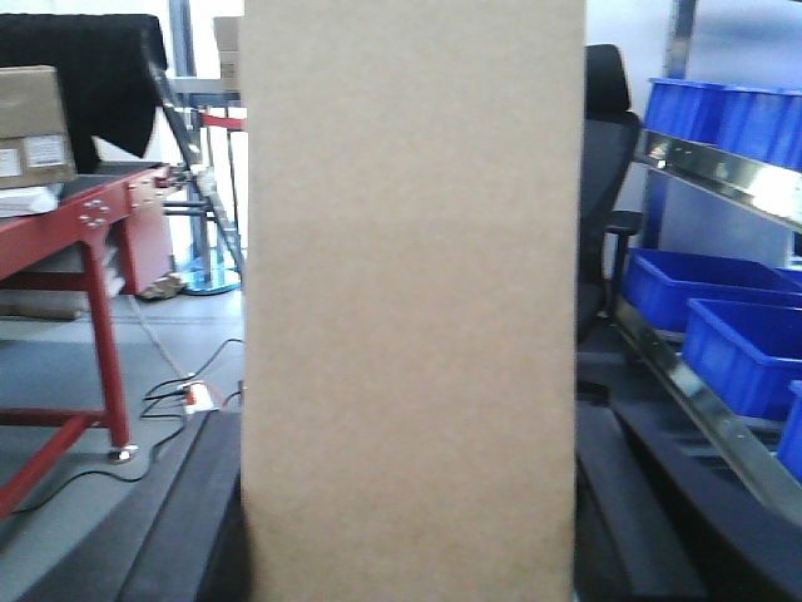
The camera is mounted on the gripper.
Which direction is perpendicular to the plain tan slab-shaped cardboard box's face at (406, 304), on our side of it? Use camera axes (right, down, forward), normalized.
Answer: (0.01, 0.06, -1.00)
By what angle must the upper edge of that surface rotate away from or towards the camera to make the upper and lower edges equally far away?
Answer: turn it away from the camera by 4°
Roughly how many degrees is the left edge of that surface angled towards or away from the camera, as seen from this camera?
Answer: towards by 1°
